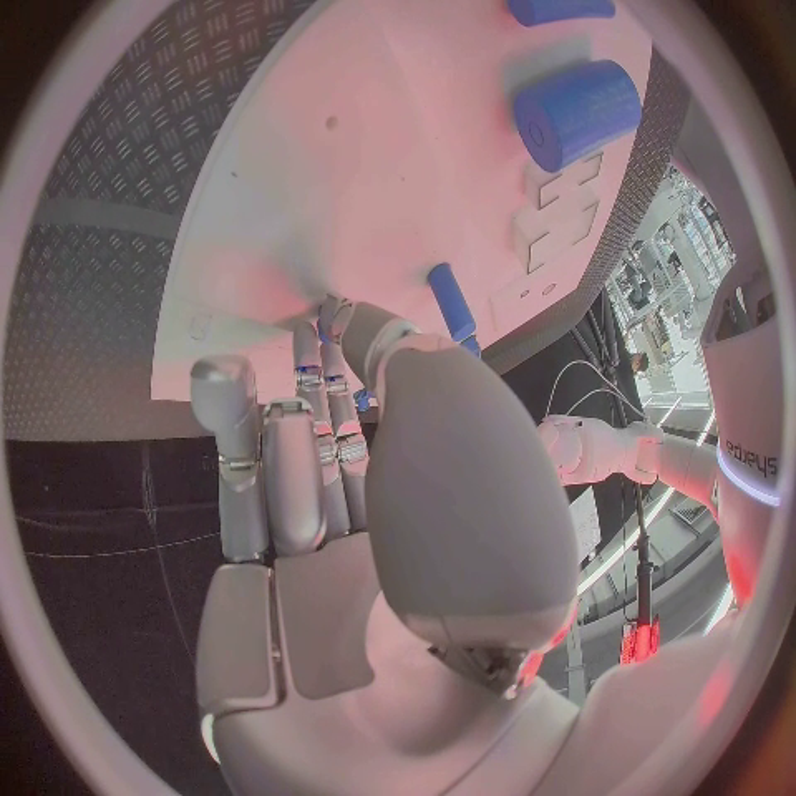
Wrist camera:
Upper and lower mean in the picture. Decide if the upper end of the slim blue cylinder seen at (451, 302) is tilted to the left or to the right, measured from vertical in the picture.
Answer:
left
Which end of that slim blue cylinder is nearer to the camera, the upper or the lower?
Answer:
the lower end
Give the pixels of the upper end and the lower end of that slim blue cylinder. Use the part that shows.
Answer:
(435, 267) and (467, 338)
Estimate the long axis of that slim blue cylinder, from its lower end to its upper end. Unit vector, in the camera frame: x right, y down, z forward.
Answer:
x=-0.34, y=-0.91, z=0.25
